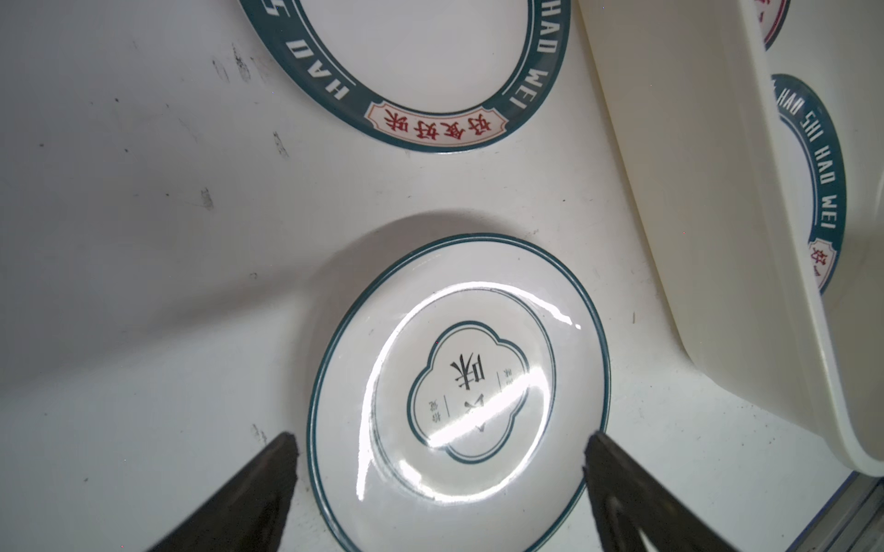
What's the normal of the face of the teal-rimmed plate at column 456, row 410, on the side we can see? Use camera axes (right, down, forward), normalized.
x=0.34, y=0.04, z=-0.94

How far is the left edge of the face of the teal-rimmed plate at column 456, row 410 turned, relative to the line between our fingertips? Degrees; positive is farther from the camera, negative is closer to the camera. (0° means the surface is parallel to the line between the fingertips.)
-19

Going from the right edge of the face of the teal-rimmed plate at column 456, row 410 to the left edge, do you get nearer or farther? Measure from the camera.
nearer

